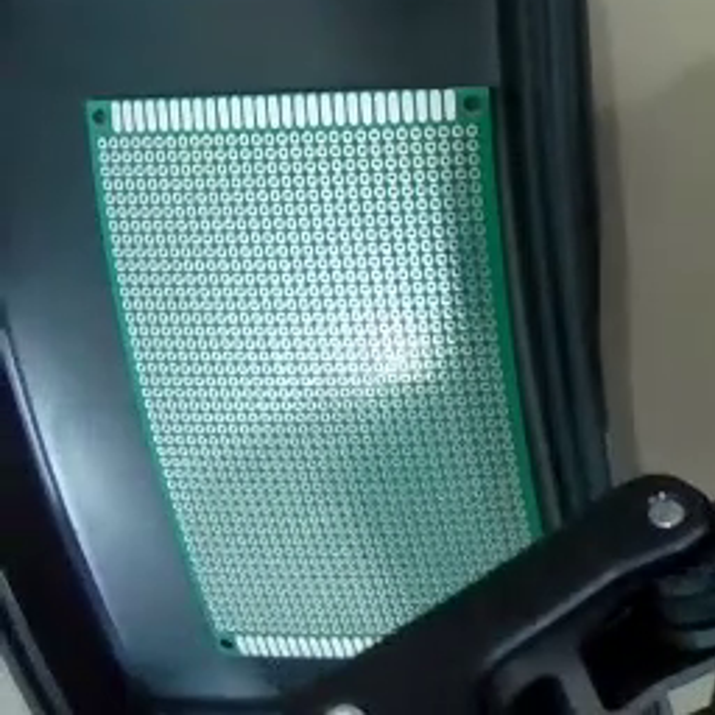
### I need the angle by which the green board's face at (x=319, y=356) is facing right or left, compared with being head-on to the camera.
left by 13°

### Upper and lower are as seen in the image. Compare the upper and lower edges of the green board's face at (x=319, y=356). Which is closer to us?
upper

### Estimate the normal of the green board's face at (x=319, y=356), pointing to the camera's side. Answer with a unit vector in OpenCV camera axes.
[-0.18, 0.38, -0.91]

